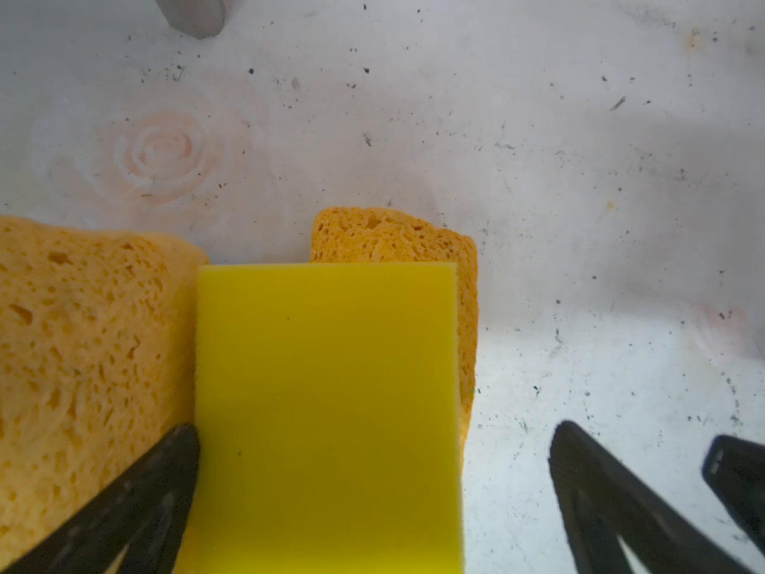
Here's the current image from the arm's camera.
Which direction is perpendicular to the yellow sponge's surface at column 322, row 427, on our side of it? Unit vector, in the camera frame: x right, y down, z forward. (0.14, 0.04, -0.99)
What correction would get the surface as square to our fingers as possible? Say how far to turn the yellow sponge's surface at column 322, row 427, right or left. turn it left by 7°
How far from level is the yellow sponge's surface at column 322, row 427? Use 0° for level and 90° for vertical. 2°
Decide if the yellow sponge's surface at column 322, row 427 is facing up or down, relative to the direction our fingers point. up
